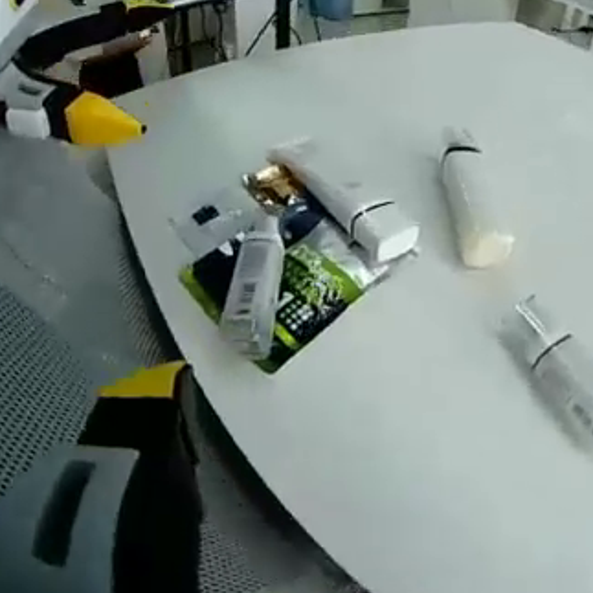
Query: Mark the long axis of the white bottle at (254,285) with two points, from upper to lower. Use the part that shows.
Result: (271,215) and (241,356)
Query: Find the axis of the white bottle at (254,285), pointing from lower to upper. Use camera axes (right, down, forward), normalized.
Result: (0.10, -0.79, 0.60)
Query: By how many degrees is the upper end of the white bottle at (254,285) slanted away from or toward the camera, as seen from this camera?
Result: 39 degrees away
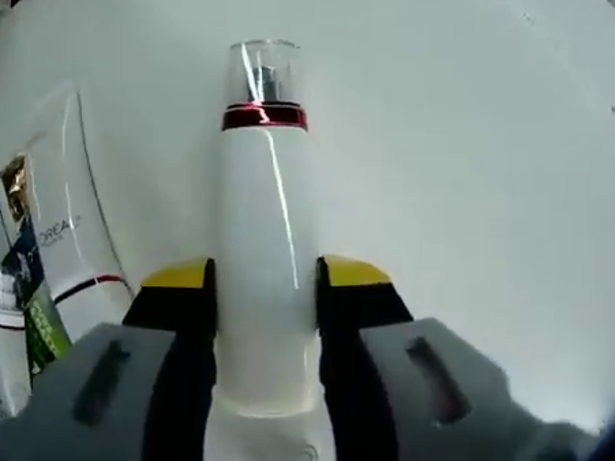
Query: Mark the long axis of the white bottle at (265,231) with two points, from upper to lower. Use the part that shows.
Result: (262,40) and (269,416)
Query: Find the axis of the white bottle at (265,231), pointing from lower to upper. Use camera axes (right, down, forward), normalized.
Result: (-0.06, -0.99, 0.14)
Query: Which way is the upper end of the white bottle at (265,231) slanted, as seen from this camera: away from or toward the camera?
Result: Away
